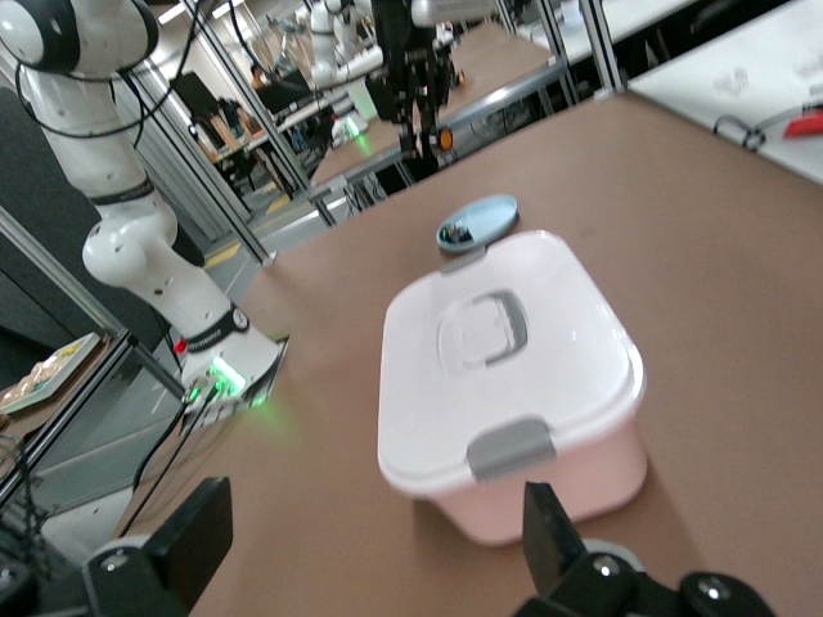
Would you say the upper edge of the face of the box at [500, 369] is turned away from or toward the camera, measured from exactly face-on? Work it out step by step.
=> Normal (right, down, forward): x=-0.45, y=-0.76, z=-0.47
Result: Away.
